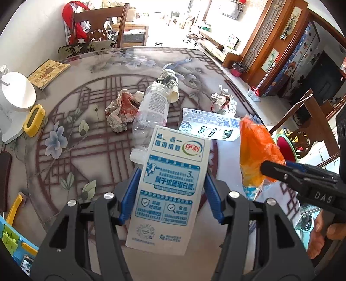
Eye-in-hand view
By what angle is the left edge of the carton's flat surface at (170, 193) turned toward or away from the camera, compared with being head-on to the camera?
6° toward

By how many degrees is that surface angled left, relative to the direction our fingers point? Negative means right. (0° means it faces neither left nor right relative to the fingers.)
-7

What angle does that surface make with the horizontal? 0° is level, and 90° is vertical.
18°

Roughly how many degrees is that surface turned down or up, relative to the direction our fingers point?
30° up

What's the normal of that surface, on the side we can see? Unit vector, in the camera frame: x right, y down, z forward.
(0.12, -0.22, -0.97)

